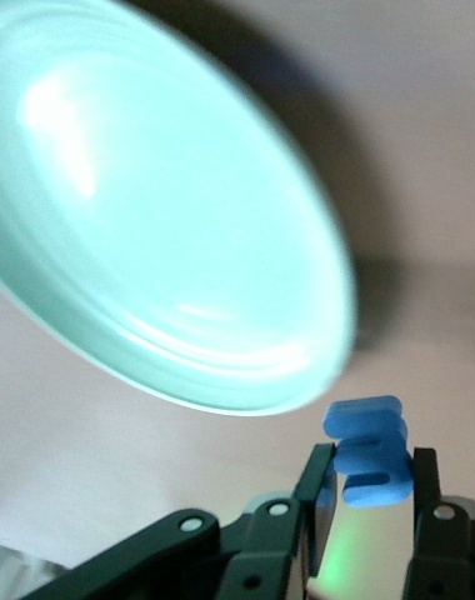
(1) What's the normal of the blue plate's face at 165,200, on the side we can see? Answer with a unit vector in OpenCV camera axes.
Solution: [-0.51, 0.60, -0.61]
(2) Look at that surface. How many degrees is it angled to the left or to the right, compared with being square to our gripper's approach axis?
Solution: To the left by 20°
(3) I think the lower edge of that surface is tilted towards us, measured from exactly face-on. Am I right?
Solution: No
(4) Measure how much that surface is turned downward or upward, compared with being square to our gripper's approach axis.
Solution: Downward by 34°
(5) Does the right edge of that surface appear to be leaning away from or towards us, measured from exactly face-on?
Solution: Towards us
